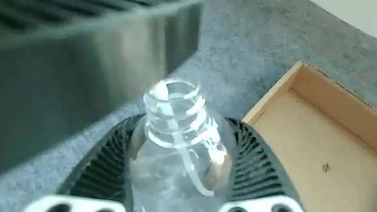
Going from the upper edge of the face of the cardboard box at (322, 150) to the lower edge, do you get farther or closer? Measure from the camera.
closer
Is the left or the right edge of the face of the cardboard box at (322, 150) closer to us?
left
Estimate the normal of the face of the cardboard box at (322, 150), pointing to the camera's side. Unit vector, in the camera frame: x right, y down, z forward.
[0.12, -0.48, -0.87]
